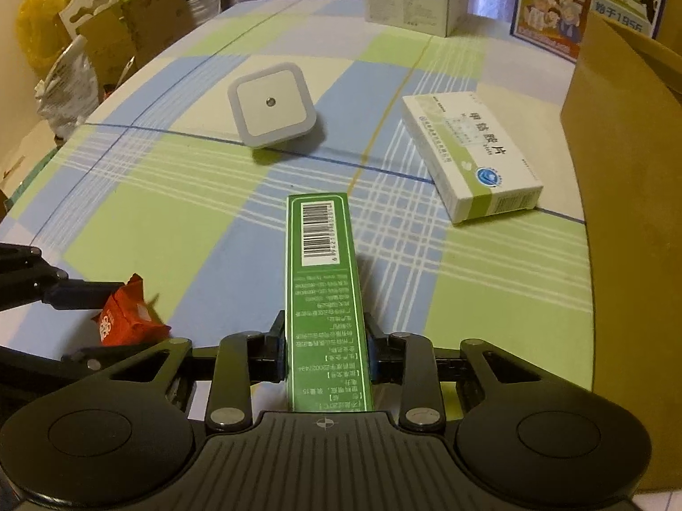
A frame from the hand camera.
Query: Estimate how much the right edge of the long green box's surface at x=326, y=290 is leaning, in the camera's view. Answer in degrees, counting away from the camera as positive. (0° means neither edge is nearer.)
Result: -3
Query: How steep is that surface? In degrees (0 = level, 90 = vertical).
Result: 6°.
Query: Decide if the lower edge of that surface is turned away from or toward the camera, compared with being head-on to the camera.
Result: Toward.
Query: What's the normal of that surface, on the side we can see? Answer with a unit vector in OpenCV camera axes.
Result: [-0.02, -0.60, -0.80]
